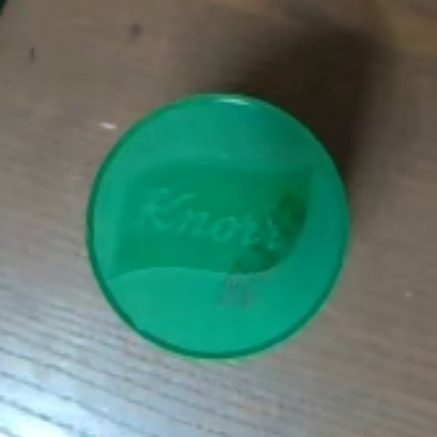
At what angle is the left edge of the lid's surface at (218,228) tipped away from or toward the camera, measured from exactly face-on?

4° away

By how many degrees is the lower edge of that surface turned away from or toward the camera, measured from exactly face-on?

1° away

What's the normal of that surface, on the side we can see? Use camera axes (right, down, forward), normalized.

(-0.08, 0.01, -1.00)

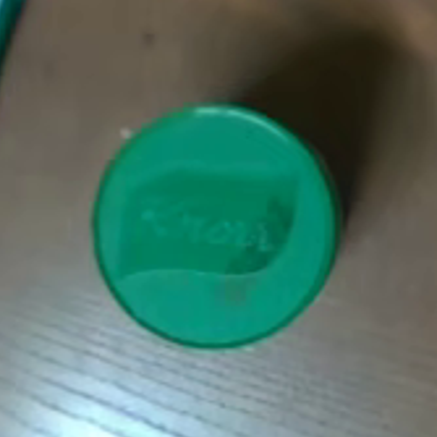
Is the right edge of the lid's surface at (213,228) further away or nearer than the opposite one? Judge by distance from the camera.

Nearer

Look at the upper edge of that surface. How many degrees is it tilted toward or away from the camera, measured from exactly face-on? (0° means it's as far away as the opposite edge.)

2° toward

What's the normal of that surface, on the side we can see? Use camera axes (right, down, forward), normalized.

(-0.16, 0.03, -0.99)

